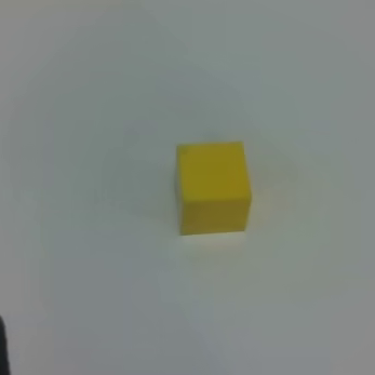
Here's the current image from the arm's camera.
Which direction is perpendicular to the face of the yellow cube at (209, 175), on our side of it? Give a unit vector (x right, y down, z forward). (0.08, -0.53, -0.84)
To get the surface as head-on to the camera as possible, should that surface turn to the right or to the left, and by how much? turn it 7° left
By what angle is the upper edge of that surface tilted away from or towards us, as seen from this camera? 33° away
